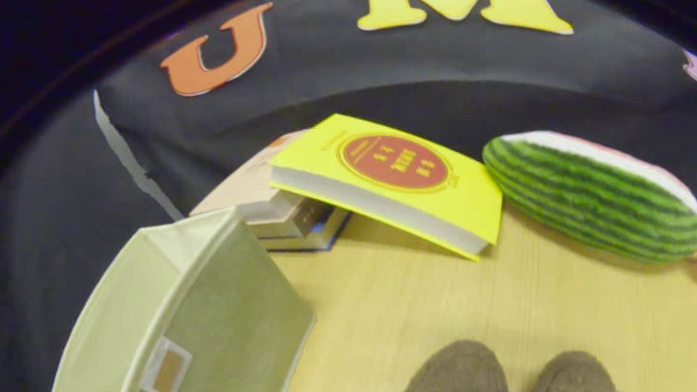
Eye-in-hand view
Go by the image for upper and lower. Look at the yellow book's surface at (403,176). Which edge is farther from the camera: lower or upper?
the upper edge
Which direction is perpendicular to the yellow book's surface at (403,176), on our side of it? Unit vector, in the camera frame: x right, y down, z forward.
(0.19, -0.71, -0.68)
